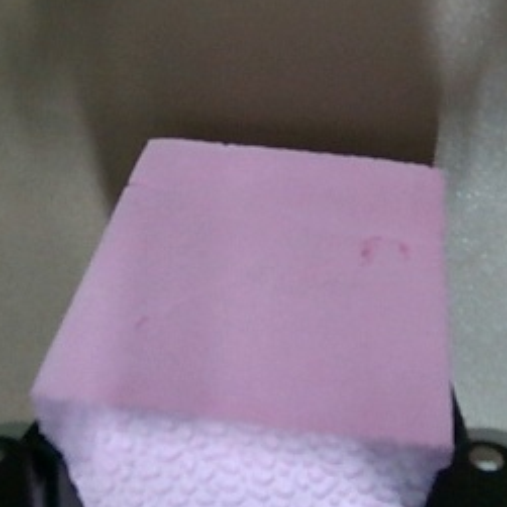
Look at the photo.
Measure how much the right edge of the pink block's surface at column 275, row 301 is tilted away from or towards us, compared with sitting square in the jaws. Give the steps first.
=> Normal (right, down, forward): x=0.00, y=-0.69, z=-0.73
Line between the fingertips: x=1.00, y=-0.01, z=-0.08
Result: 4 degrees away from us
